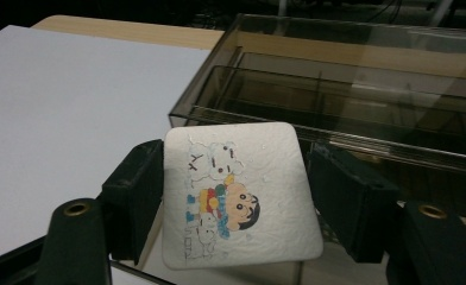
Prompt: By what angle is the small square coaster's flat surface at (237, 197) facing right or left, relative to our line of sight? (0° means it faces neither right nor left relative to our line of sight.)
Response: right by 5°

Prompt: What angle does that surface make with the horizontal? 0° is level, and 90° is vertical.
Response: 17°

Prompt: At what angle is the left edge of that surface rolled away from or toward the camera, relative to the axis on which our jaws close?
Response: away by 1°

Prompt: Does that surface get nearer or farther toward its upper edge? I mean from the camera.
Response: farther

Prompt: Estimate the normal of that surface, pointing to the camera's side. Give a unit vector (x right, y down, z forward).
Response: x=0.06, y=-0.40, z=-0.91

